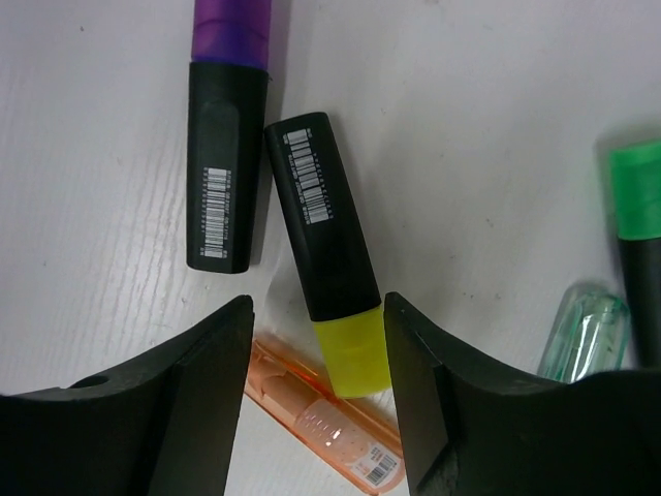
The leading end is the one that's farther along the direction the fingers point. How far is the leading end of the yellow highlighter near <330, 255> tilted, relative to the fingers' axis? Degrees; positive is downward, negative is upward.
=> -47
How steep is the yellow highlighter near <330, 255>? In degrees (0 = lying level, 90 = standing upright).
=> 2 degrees
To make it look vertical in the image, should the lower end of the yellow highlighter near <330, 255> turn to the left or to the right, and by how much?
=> Turn it 12 degrees to the left
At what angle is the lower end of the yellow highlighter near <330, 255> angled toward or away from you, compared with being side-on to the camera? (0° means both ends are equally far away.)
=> 8 degrees away from me
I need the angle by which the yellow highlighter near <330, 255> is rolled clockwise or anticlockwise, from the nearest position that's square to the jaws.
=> 15 degrees anticlockwise
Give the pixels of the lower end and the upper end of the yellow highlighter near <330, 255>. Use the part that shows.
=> <361, 396> and <300, 116>
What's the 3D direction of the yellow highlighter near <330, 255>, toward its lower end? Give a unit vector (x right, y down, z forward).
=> [0.21, 0.97, 0.11]
